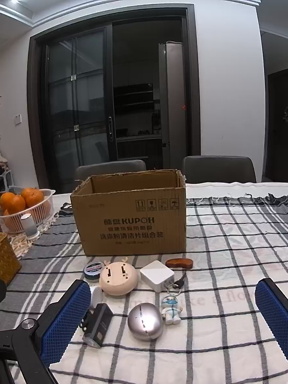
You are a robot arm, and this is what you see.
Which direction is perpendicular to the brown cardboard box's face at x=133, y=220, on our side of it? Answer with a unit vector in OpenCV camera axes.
(-0.09, 0.36, -0.93)
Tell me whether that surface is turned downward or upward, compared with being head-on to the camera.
Down.
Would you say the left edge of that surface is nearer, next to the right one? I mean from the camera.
No.
